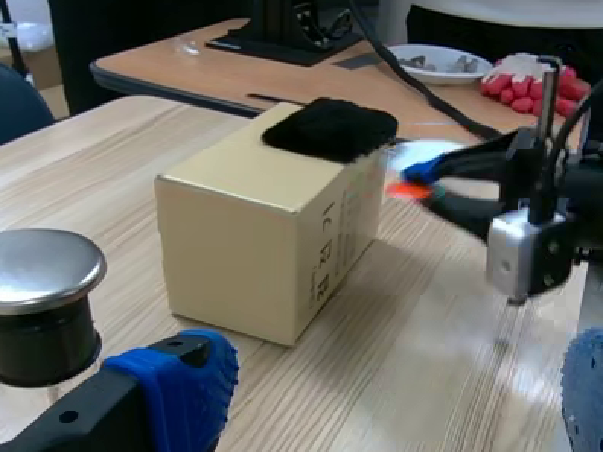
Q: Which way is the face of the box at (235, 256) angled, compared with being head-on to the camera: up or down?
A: down
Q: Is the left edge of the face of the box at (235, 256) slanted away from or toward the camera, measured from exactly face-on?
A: away from the camera
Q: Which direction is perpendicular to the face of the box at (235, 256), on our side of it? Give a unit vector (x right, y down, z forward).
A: [-0.40, 0.41, -0.82]
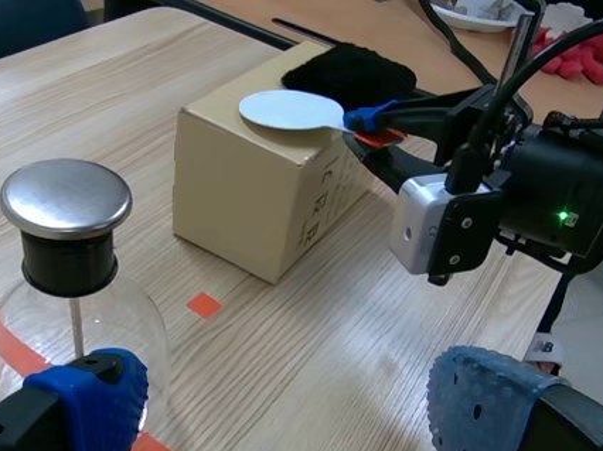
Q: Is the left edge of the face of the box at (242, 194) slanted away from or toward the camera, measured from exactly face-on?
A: away from the camera
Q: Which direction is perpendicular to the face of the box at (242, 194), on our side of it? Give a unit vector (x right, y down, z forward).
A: [-0.45, 0.44, -0.78]
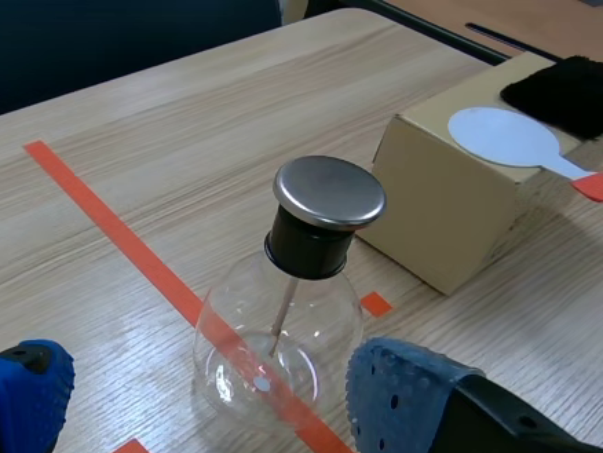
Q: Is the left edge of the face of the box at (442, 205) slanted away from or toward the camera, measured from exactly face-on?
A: away from the camera
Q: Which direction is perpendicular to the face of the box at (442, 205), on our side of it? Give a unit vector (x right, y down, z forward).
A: [-0.64, 0.36, -0.68]
